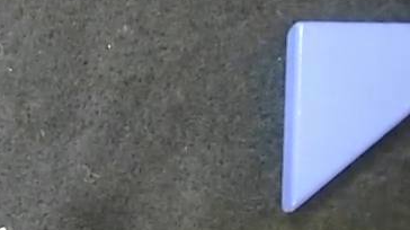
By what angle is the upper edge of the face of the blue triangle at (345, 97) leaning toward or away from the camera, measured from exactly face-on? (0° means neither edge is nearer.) 15 degrees away
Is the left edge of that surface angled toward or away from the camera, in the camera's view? Toward
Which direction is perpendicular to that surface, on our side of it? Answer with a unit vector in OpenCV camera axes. [0.16, -0.22, -0.96]
